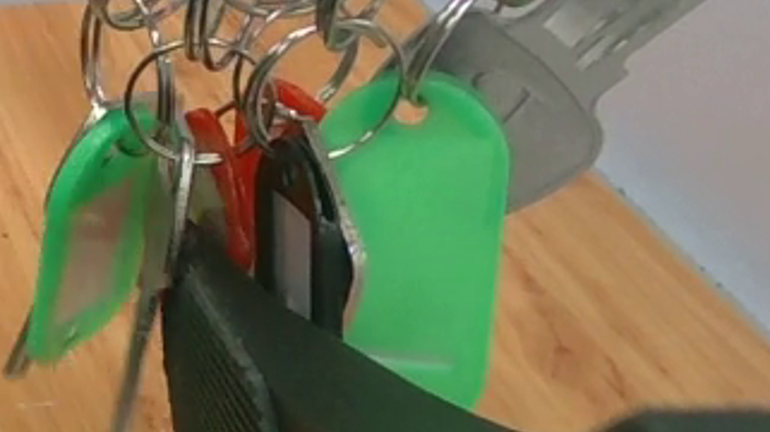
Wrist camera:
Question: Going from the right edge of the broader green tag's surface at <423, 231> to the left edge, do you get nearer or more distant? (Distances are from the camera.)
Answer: nearer

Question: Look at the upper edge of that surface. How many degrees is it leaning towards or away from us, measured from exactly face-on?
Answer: towards us by 24°

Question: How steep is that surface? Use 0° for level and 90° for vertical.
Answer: 69°

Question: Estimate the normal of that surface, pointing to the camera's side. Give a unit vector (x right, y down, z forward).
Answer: x=0.27, y=0.38, z=-0.88

